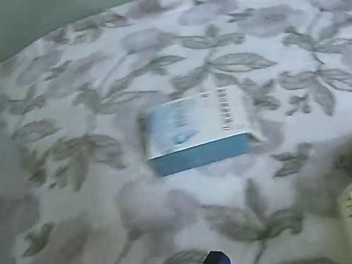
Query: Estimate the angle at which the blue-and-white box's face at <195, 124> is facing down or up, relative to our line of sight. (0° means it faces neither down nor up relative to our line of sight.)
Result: 36 degrees up
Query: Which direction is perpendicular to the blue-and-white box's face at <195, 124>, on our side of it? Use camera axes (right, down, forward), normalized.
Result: x=-0.27, y=-0.55, z=-0.79
